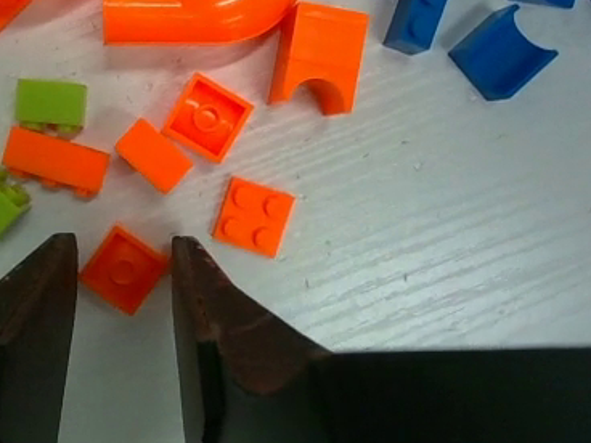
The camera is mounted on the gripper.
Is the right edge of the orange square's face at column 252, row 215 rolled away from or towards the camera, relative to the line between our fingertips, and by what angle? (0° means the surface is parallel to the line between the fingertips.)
2° towards the camera
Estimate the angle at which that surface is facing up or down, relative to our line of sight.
7° down
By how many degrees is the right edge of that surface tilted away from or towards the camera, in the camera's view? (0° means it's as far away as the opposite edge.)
7° away from the camera
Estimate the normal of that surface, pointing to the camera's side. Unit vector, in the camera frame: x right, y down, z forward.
[0.18, 0.13, -0.98]
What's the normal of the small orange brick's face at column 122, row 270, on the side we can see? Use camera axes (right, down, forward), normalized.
[0.23, 0.08, -0.97]
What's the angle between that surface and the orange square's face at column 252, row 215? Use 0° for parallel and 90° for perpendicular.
4°
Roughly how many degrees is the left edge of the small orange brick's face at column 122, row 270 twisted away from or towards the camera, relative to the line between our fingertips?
1° towards the camera
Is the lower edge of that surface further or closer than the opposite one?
further
